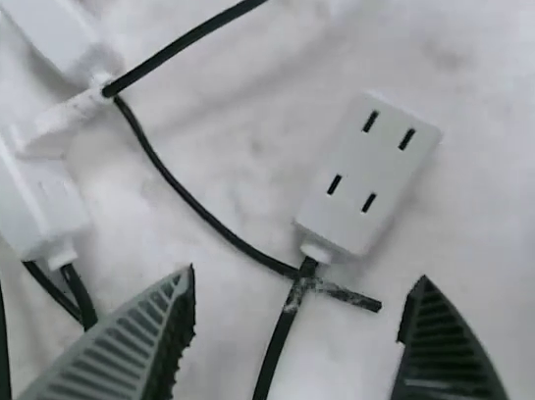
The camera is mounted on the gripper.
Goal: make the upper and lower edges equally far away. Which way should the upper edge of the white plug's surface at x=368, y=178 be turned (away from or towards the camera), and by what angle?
Turn it 1 degree away from the camera
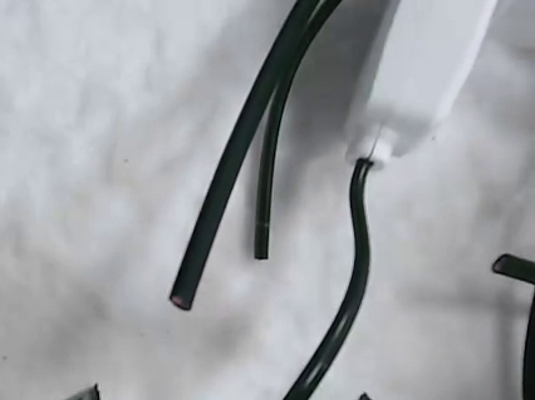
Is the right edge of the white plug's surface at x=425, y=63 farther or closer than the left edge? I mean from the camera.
Farther
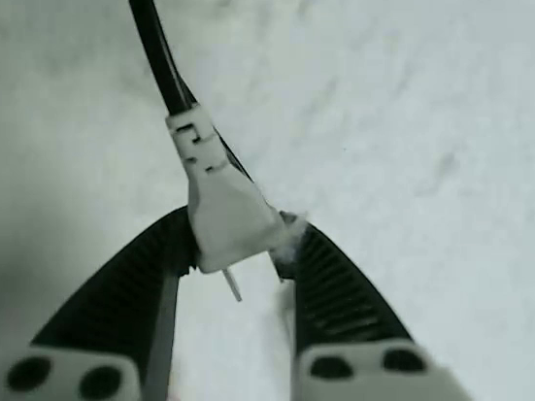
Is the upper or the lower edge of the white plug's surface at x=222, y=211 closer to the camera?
Upper
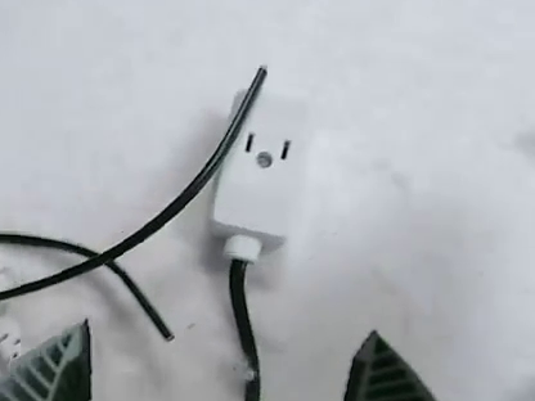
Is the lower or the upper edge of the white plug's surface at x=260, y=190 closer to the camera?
Lower
